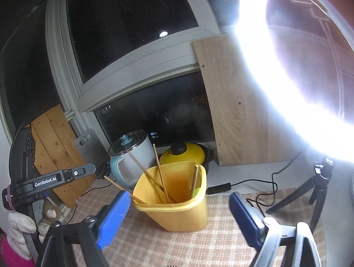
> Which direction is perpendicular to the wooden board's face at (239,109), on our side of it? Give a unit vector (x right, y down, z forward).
x=-0.32, y=0.35, z=-0.88
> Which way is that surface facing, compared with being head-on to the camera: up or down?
Down.
